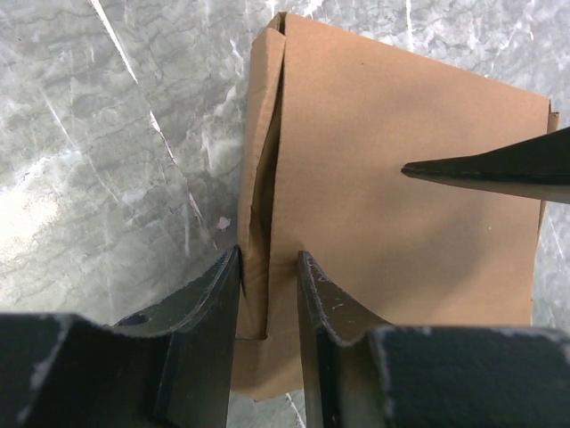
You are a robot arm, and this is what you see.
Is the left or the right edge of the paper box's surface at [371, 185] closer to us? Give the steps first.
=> Normal (right, down, forward): (0.41, -0.01, -0.91)
Result: Left.
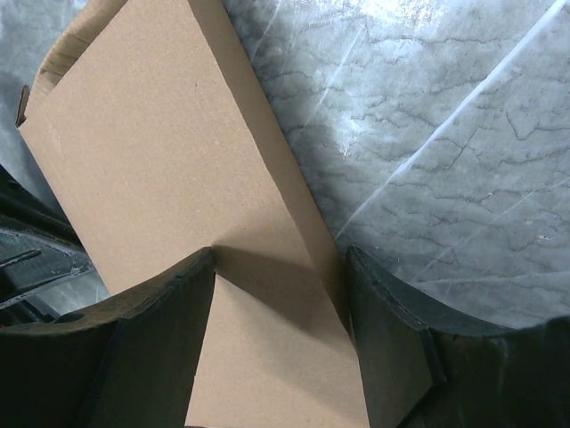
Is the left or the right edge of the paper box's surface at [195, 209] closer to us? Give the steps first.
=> Normal (right, down, forward): (-0.48, 0.34, -0.81)
Result: Right.
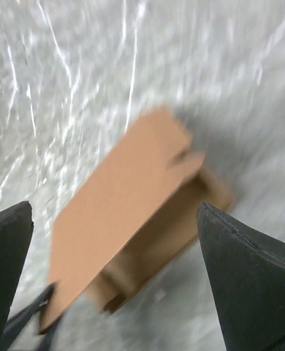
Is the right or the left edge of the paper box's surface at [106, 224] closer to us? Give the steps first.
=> Normal (right, down, forward): (-0.70, -0.50, -0.51)
Result: Right.
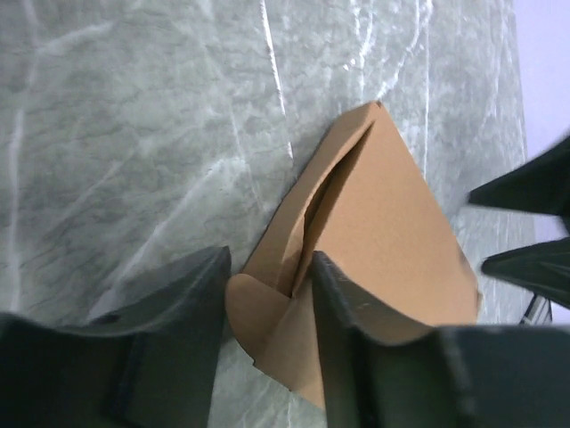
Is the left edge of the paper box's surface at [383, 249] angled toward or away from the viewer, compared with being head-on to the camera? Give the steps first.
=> Normal (right, down, forward): (0.69, -0.05, -0.72)
Result: Toward.
